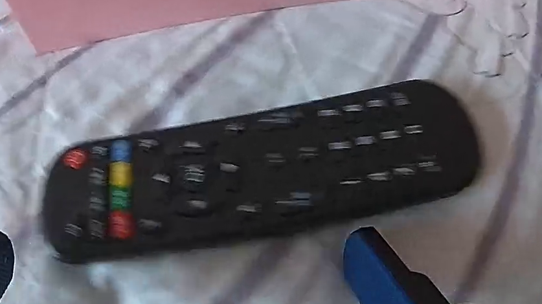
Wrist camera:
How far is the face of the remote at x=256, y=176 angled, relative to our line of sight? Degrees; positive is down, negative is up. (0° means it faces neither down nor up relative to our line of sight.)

-26

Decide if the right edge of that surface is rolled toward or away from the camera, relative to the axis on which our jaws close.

Toward

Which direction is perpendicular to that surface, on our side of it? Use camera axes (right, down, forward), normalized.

(0.01, -0.50, -0.87)

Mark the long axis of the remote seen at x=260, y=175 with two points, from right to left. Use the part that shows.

x=474, y=124 and x=41, y=211

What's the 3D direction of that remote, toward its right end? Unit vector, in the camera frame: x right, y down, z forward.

(0.97, -0.19, 0.13)

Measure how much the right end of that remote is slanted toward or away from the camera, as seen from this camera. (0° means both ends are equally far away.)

7 degrees away

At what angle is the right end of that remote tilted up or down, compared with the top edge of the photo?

11 degrees up

